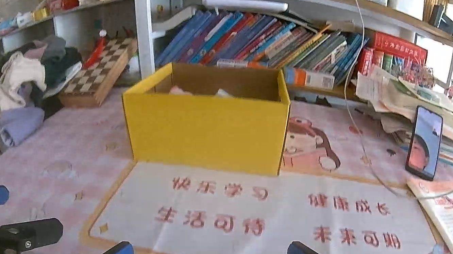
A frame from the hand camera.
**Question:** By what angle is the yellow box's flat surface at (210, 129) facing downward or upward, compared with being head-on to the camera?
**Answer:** downward by 28 deg

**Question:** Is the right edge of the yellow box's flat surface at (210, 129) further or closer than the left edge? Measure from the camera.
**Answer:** closer

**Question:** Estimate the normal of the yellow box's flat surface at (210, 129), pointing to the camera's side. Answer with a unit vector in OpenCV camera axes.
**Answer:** x=-0.15, y=0.45, z=-0.88

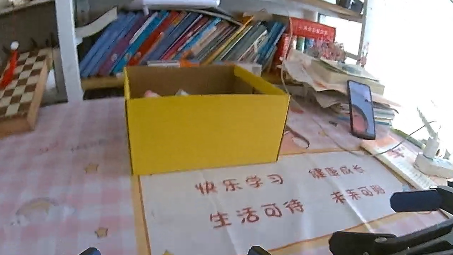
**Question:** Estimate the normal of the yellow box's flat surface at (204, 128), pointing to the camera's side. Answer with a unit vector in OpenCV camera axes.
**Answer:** x=0.34, y=0.43, z=-0.83

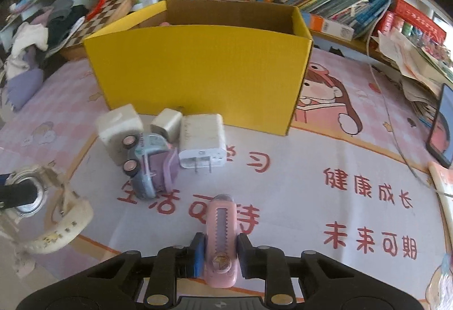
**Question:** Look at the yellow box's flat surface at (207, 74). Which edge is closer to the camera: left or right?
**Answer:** the right edge

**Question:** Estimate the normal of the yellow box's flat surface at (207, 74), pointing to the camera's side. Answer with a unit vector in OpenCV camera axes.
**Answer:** x=-0.23, y=0.75, z=-0.62

